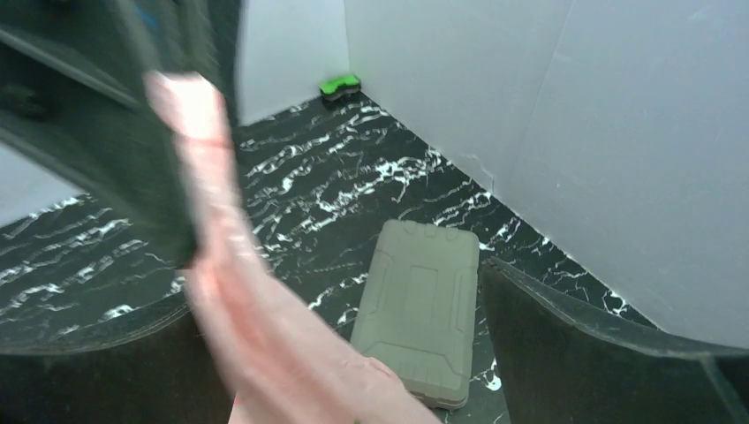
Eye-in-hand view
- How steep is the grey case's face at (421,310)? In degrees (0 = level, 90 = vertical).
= 0 degrees
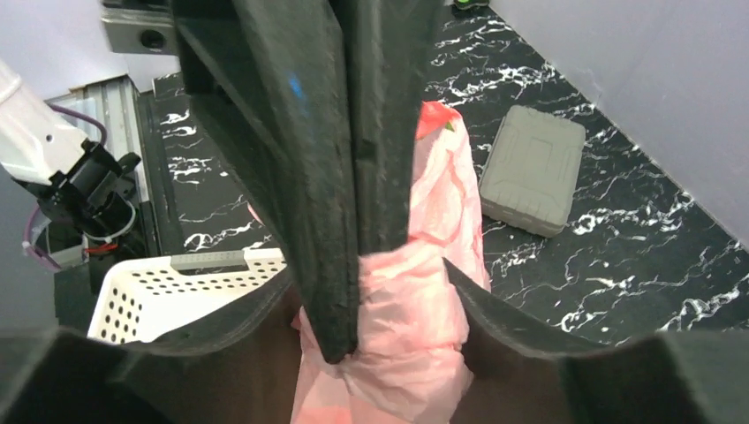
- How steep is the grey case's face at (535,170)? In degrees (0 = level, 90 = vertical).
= 1 degree
